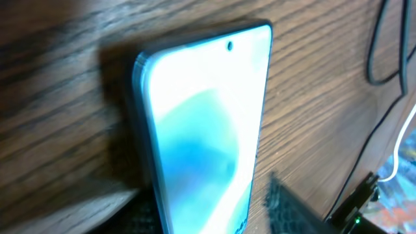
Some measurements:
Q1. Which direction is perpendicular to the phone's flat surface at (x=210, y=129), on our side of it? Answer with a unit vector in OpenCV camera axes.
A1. x=0.67, y=0.38, z=-0.64

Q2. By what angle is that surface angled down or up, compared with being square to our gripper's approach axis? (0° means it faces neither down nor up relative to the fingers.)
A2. down by 4°

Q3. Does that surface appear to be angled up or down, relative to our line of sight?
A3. down

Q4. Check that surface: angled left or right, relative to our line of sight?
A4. right

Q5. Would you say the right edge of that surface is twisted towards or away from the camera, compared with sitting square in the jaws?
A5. away

